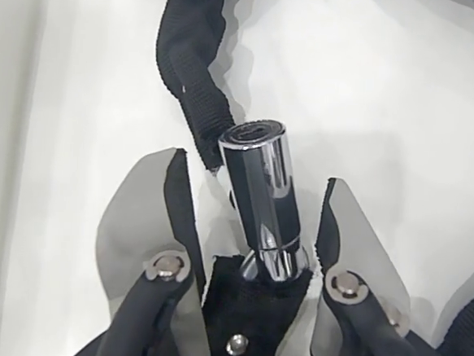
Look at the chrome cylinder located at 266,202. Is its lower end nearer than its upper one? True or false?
False
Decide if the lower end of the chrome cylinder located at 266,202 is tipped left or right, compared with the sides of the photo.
Right
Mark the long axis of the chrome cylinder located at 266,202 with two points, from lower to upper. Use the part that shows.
281,283 and 251,121
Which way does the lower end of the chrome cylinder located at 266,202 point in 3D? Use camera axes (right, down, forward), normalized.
[0.19, 0.94, 0.29]
